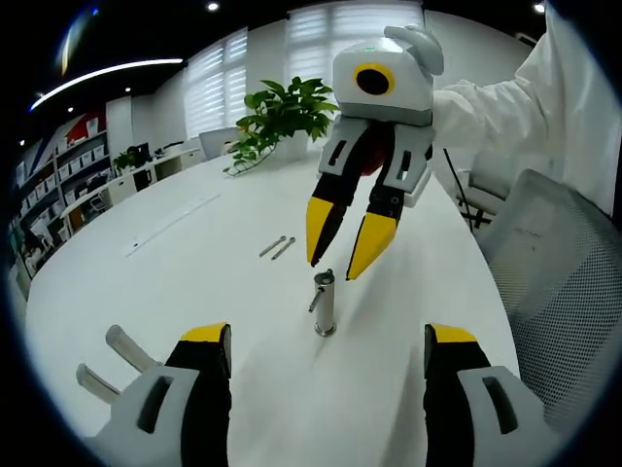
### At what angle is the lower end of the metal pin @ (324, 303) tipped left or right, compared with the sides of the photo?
1° right

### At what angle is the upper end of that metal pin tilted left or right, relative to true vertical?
0°

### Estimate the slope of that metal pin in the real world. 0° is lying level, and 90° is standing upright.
89°

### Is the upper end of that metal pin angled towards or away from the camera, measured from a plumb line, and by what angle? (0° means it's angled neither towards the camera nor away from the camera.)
1° towards

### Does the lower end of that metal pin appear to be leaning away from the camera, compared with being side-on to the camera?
yes

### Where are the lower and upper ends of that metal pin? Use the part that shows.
(324, 336) and (324, 269)

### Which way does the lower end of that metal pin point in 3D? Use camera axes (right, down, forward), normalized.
x=0.04, y=0.85, z=0.53

